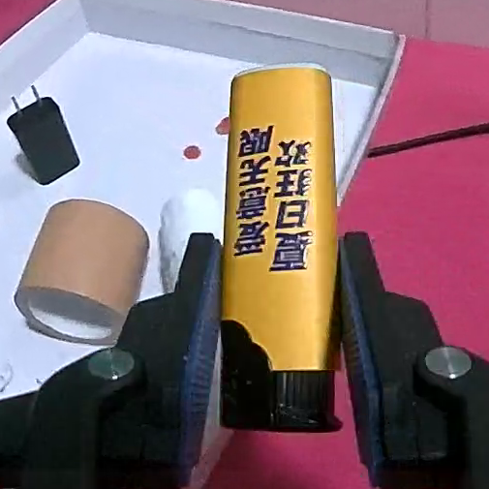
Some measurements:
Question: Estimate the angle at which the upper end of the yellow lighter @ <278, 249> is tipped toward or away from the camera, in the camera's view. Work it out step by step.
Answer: Ends: upper <283, 65>; lower <273, 430>
Axis, lower to upper (right, down, forward): (0.05, -0.96, 0.28)
Result: Away by 18 degrees

